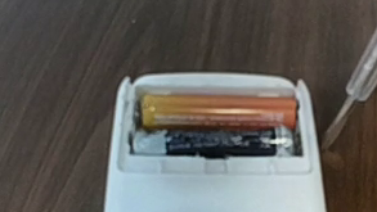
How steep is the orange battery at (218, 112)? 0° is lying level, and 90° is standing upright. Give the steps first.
Ends: right (296, 113); left (140, 111)
Axis, left to right (right, down, forward): (1.00, 0.02, -0.04)
Up: (-0.36, -0.53, -0.77)
Result: 20 degrees
